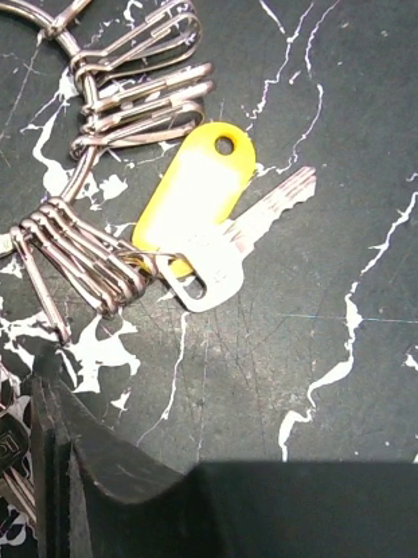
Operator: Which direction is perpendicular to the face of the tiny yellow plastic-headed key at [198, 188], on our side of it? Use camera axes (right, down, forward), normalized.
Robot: [0.27, -0.12, -0.96]
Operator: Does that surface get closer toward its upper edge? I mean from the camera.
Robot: no
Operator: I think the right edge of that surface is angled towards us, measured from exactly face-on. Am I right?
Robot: no
